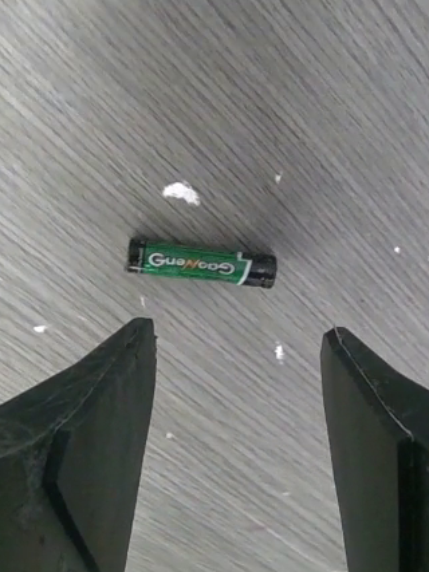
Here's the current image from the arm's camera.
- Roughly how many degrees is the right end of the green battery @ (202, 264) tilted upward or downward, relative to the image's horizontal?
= down by 6°
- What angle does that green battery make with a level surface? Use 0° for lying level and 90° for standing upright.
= 0°
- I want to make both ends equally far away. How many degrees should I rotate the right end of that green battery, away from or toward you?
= turn it toward me by 6°
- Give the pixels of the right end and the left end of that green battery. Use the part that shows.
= (276, 272) and (127, 256)
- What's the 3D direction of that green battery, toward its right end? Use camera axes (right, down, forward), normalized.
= x=0.99, y=0.10, z=0.12
